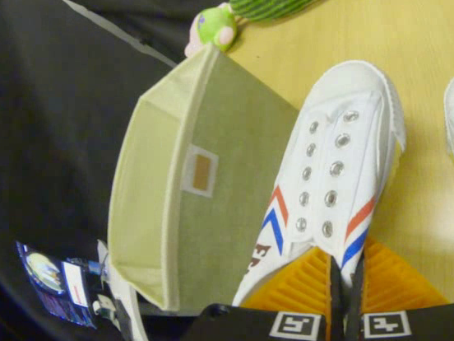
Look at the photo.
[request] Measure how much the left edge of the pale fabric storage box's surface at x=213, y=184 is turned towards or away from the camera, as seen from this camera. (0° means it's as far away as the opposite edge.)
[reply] 37° towards.
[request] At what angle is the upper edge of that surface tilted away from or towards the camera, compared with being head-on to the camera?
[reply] 6° away.
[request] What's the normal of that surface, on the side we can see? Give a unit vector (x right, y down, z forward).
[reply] (0.64, -0.13, -0.76)
